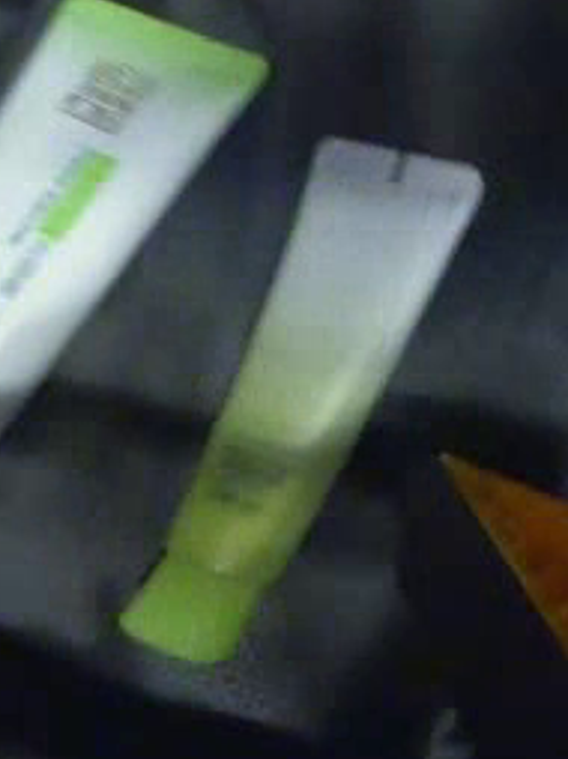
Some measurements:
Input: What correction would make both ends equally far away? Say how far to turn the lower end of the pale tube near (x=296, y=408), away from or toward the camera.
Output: turn it 15° toward the camera
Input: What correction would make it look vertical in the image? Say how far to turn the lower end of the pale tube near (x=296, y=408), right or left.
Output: turn it 25° right
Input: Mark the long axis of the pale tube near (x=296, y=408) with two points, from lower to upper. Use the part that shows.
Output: (x=167, y=659) and (x=407, y=148)
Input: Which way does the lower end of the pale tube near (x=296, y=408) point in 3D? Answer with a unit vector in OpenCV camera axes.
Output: x=-0.35, y=0.91, z=0.20
